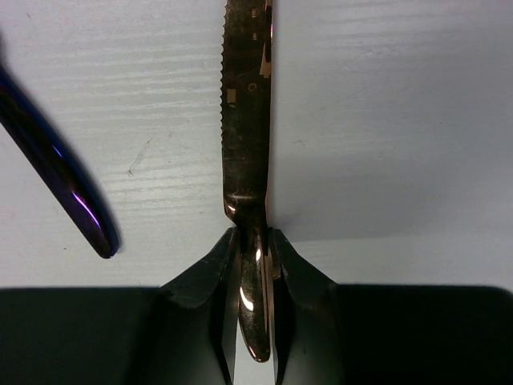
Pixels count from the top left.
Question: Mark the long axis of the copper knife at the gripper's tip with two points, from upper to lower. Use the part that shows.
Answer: [242, 0] and [256, 362]

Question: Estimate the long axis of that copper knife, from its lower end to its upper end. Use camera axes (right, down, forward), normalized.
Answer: (-0.02, -0.90, -0.43)

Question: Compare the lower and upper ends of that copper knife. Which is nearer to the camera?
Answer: Upper

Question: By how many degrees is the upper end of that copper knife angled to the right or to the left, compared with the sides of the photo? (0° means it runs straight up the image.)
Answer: 2° left

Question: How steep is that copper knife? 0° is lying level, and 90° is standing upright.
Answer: 2°

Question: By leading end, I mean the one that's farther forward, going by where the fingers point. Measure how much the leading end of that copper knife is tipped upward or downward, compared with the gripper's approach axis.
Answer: 66° up

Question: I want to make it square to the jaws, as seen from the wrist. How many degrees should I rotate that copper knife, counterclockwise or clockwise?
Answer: Turn it 1° CW

